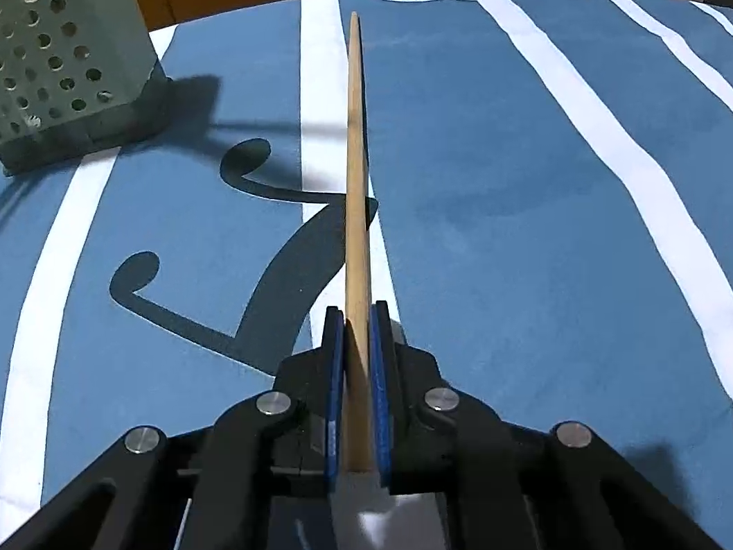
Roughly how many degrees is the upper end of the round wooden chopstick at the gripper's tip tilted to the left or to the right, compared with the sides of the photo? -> 0 degrees
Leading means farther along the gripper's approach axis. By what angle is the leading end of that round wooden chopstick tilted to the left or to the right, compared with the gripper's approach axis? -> 0 degrees
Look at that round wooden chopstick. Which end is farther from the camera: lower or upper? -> Upper
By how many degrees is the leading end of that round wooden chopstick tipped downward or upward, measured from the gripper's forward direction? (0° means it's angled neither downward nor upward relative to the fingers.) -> Up by 35 degrees
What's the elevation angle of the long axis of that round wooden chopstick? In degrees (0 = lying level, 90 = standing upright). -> 1 degree
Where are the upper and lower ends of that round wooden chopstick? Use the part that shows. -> (355,12) and (357,471)
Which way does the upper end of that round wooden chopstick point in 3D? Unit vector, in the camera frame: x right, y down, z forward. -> (-0.02, -0.85, 0.52)
